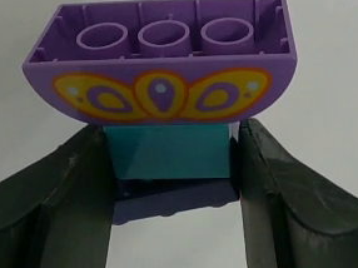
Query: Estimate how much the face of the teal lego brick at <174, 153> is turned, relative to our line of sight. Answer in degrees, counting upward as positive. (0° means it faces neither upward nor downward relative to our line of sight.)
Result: -43
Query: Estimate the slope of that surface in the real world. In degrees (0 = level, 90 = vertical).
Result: 13°.
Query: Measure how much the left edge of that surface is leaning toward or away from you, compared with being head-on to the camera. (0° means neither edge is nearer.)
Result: Away by 7°.
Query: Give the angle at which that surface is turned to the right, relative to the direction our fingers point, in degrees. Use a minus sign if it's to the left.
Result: -3
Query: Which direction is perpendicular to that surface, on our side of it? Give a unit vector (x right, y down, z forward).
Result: (-0.09, 0.65, -0.76)
